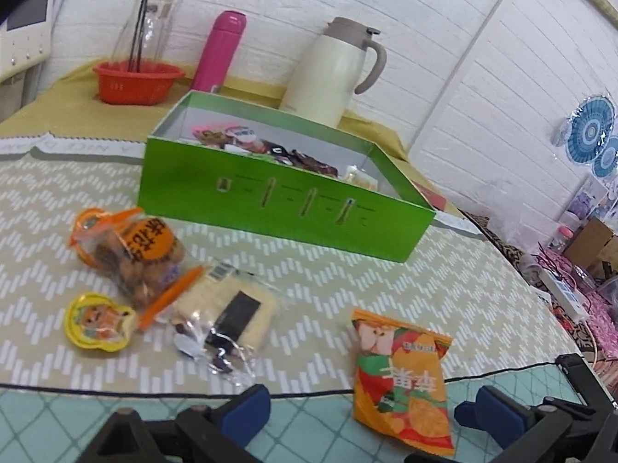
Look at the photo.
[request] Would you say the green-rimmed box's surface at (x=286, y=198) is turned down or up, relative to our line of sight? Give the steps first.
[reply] Normal (right, down, forward): [0.15, 0.57, -0.81]
Result: Down
